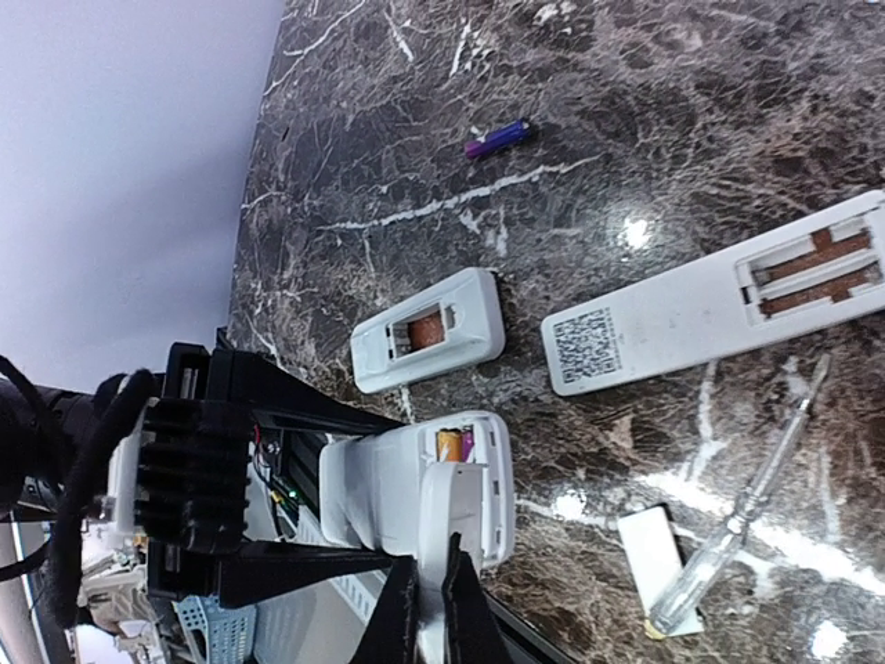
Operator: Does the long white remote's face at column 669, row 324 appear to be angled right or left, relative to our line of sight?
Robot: Left
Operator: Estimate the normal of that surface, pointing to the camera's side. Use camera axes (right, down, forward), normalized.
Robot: x=-0.75, y=-0.01, z=-0.67
